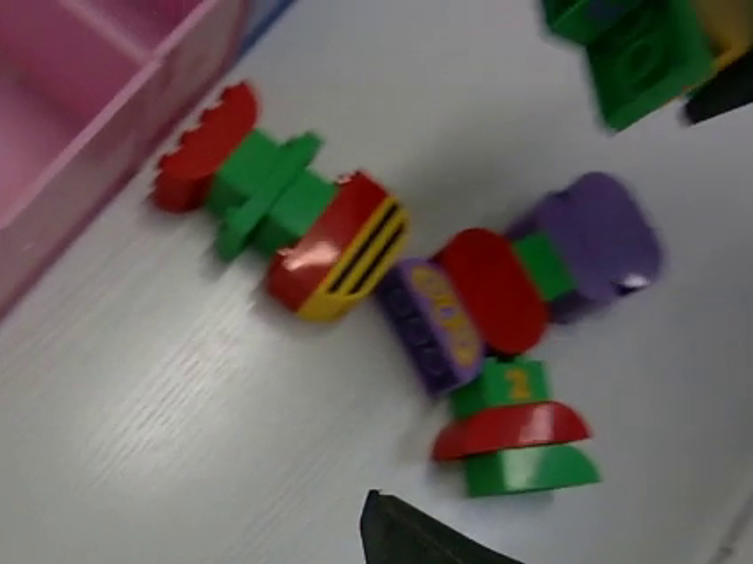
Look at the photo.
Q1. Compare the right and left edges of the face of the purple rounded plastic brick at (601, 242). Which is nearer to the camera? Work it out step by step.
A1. Normal (right, down, forward): x=0.39, y=-0.37, z=-0.84
Result: left

